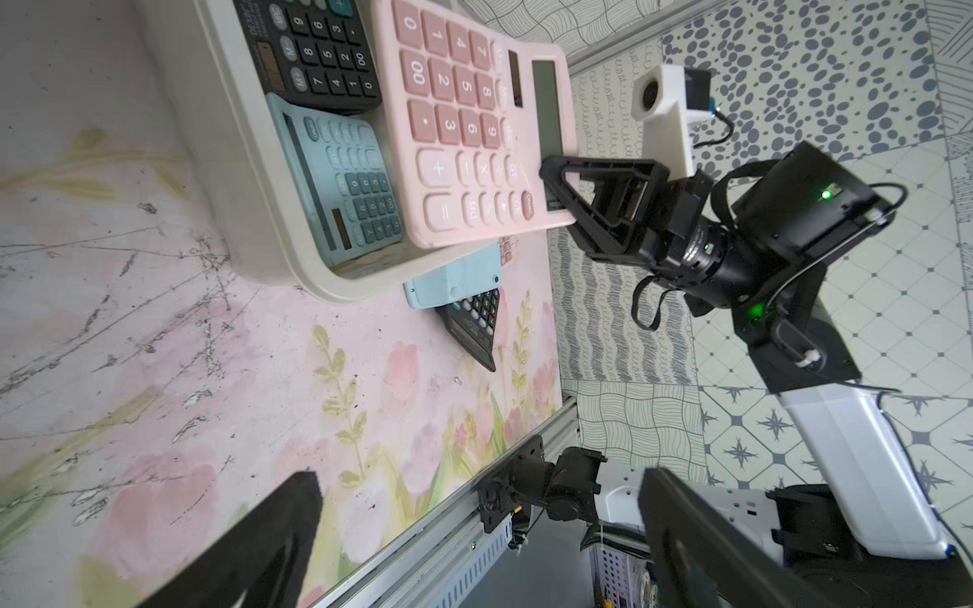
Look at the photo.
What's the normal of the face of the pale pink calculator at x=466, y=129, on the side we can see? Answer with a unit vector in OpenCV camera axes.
[0.69, 0.01, -0.73]

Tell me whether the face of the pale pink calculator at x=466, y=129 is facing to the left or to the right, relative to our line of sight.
right

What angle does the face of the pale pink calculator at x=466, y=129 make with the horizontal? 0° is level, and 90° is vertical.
13 degrees

